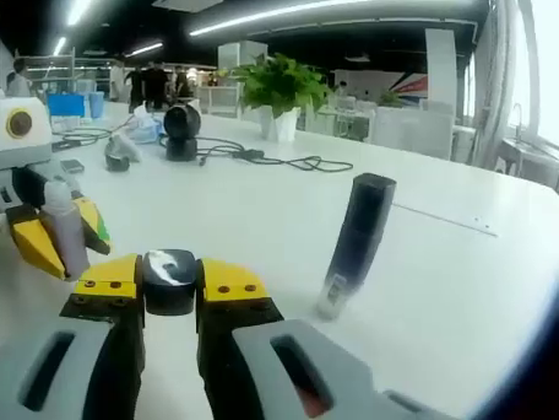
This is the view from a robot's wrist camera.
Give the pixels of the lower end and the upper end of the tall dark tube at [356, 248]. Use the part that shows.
[323, 318] and [377, 174]

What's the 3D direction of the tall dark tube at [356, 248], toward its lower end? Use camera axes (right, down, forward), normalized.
(-0.15, 0.89, 0.43)

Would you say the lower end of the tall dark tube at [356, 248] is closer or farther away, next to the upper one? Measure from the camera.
Farther away

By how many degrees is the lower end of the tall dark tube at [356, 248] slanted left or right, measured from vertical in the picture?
20° left

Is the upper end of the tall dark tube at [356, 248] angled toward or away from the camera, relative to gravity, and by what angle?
0°

